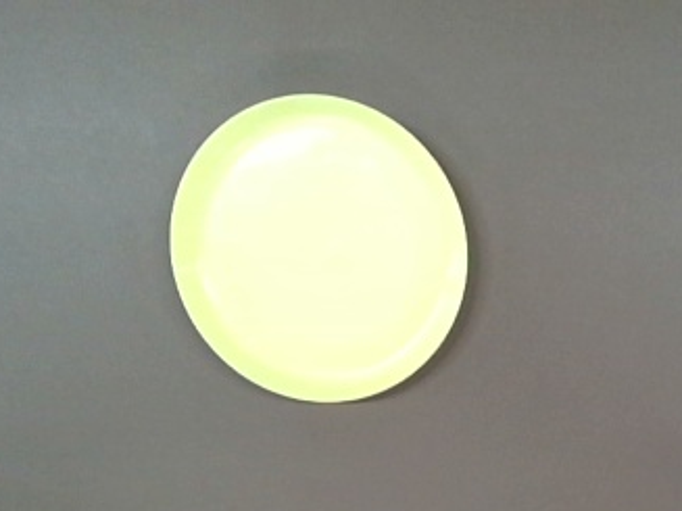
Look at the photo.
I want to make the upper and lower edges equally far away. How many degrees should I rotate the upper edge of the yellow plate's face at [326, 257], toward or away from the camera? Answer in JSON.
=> {"turn": "none", "degrees": 0}
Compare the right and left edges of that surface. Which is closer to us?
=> The right edge.
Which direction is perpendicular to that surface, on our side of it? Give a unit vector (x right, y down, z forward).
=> [-0.18, 0.00, -0.98]
